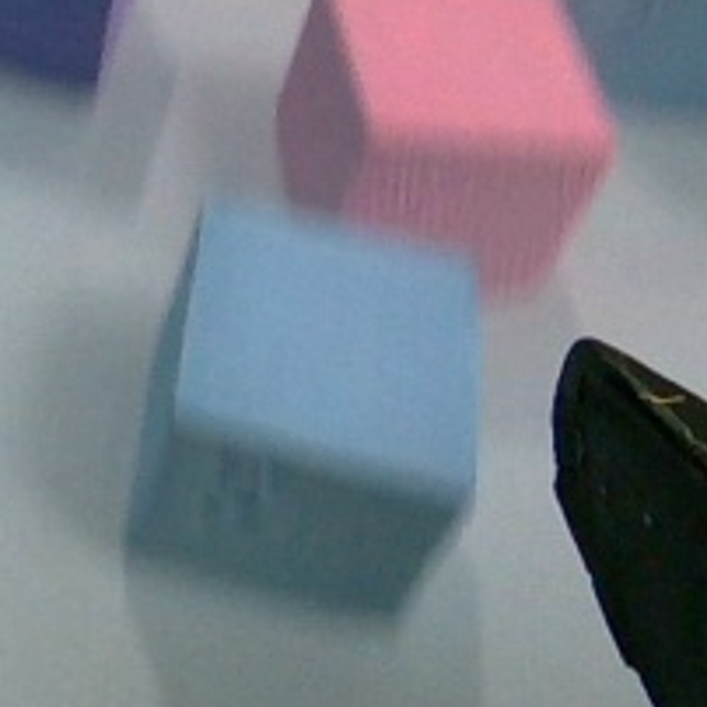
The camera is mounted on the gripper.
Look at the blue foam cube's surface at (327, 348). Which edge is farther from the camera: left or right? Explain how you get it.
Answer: Normal (right, down, forward): x=0.26, y=-0.58, z=-0.77
Result: Right
